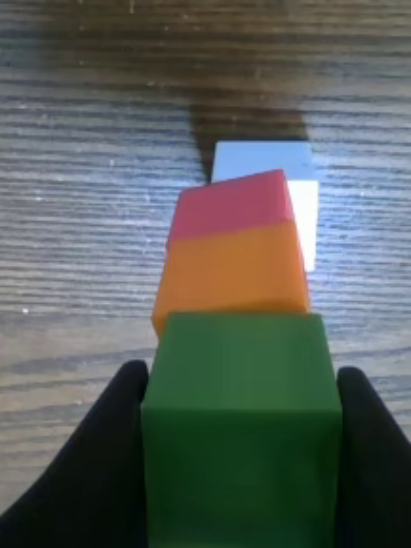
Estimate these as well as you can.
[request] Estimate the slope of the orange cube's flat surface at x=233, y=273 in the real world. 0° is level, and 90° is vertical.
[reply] 88°.
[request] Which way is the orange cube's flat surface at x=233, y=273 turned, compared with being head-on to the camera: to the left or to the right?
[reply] Left.
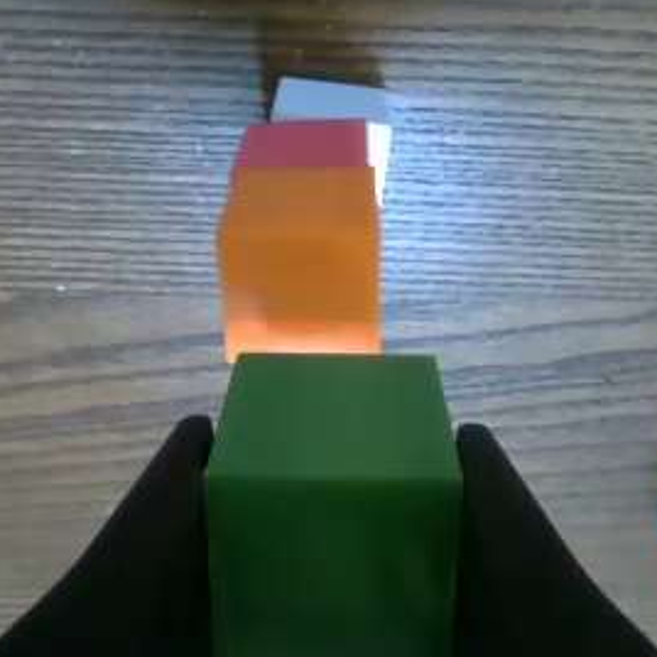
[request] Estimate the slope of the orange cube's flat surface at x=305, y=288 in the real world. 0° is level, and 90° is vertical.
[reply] 6°.
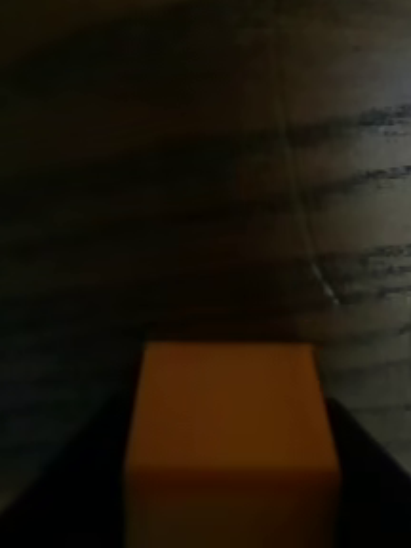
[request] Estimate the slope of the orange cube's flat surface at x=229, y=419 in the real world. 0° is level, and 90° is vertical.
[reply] 84°.
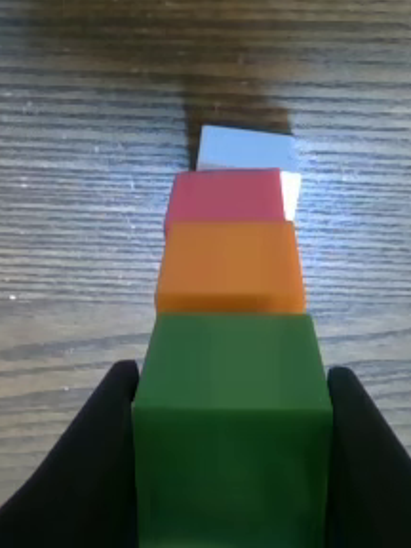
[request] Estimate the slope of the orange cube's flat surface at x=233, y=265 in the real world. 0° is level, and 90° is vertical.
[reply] 85°.
